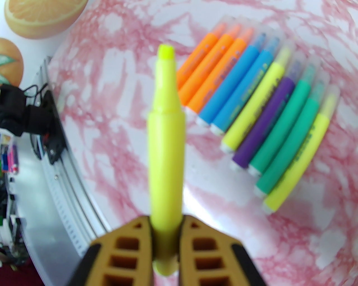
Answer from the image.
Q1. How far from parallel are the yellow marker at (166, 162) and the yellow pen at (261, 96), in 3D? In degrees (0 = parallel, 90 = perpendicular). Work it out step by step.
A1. Ends: upper (166, 44); lower (166, 275)
Axis, lower to upper (right, down, forward): [0.02, -0.97, -0.23]
Other ends: upper (291, 40); lower (224, 151)
Other axis, lower to upper: [0.58, -0.80, -0.14]
Result: 35°.

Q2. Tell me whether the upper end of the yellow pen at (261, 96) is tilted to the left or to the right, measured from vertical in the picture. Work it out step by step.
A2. Ends: upper (291, 40); lower (224, 151)
Result: To the right.

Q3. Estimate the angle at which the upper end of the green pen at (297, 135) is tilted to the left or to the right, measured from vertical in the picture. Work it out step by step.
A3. Ends: upper (326, 71); lower (256, 194)
Result: To the right by 29°.

